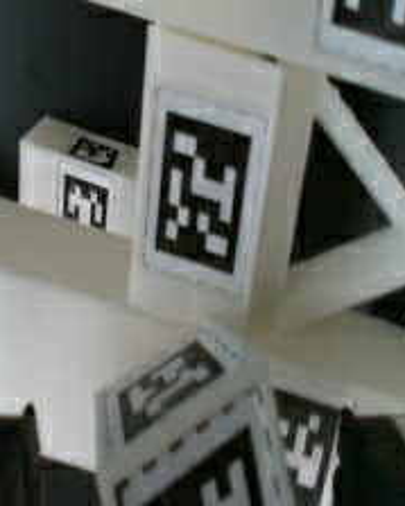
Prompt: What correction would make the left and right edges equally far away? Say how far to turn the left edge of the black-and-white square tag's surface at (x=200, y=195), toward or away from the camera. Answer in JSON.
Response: {"turn": "away", "degrees": 1}

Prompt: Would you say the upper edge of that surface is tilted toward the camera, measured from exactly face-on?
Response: Yes

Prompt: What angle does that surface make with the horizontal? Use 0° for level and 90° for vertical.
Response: 1 degree

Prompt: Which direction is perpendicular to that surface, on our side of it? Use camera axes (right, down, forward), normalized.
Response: x=0.02, y=0.35, z=-0.94

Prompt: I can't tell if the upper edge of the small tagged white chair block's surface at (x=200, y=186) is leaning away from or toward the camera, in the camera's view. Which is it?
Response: Toward

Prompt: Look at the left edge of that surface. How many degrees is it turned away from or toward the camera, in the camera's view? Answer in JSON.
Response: {"direction": "toward", "degrees": 1}

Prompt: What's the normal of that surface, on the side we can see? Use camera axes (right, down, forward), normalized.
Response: x=0.02, y=0.35, z=-0.94

